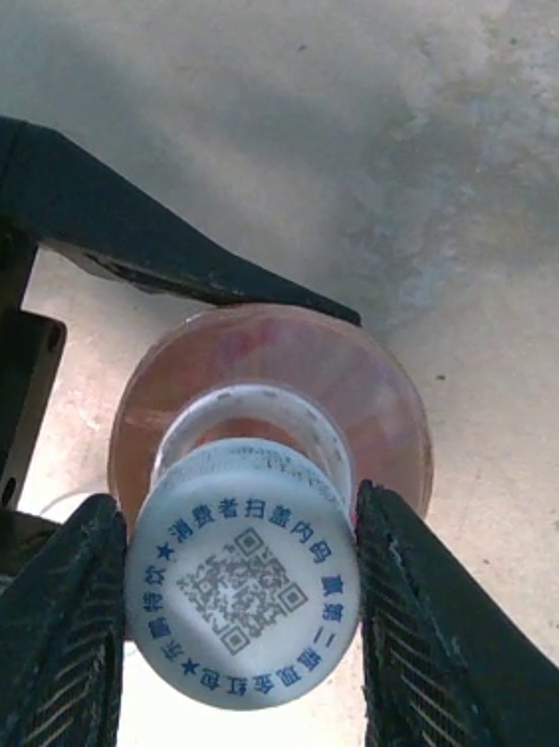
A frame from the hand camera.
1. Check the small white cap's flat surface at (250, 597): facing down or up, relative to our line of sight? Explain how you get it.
Normal (right, down, forward): x=-0.02, y=0.13, z=-0.99
Result: down
